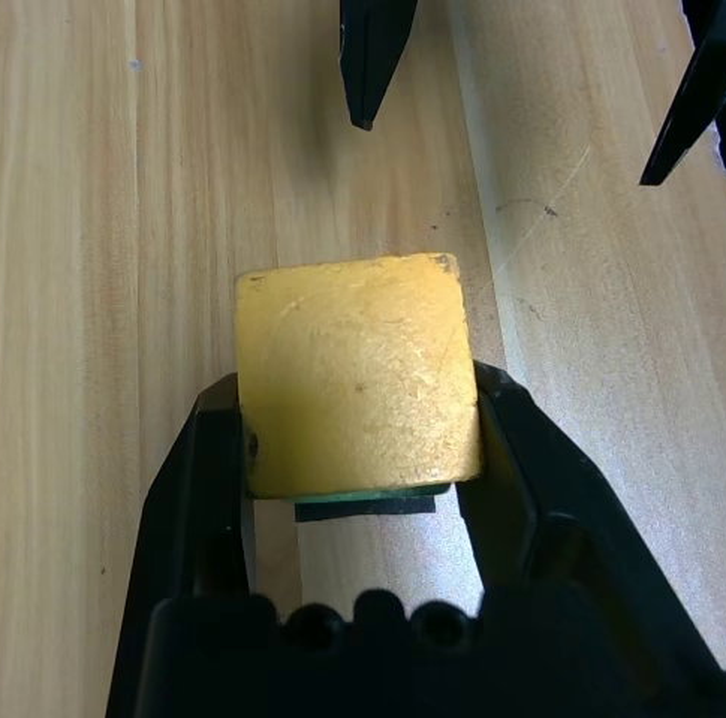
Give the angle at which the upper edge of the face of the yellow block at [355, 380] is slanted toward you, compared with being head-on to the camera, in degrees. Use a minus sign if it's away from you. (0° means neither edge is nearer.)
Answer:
-11
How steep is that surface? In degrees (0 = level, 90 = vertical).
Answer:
0°
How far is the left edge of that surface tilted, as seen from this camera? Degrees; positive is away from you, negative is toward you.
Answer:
-2
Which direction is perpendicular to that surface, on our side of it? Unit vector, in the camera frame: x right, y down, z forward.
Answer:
[0.05, -0.22, -0.97]
